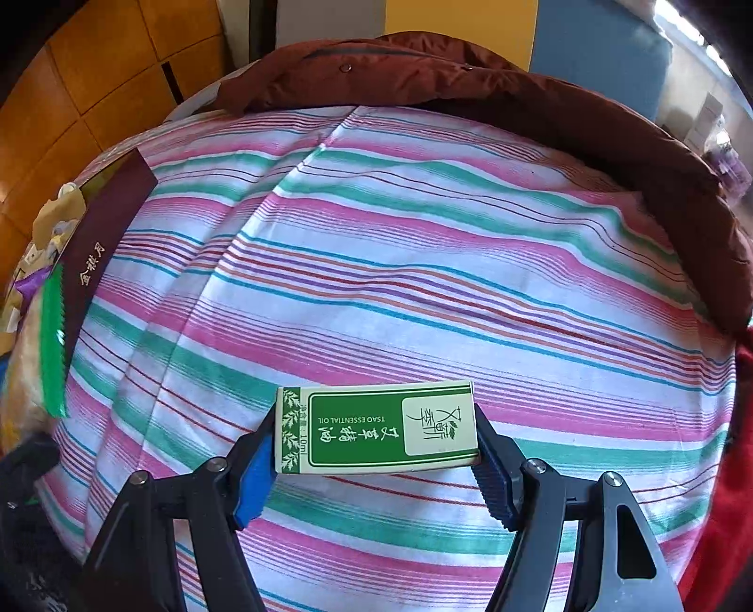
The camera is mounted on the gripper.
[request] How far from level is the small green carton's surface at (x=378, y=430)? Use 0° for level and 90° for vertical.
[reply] 2 deg.
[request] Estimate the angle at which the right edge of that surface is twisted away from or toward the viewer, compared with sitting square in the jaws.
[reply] Toward by 1 deg.
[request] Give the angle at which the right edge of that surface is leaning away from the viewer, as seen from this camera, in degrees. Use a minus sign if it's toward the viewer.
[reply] 0
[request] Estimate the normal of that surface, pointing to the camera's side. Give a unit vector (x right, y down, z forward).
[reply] [-0.01, -0.50, -0.86]
